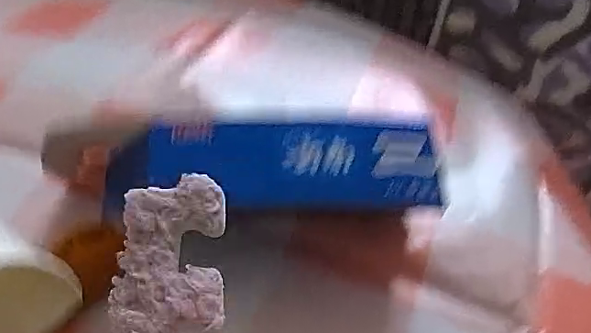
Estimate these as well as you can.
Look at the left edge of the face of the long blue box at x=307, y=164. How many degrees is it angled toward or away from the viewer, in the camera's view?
Toward the viewer by 7 deg
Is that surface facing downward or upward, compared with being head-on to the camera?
Upward
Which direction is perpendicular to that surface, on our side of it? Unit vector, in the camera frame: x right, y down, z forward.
[0.08, -0.56, -0.83]
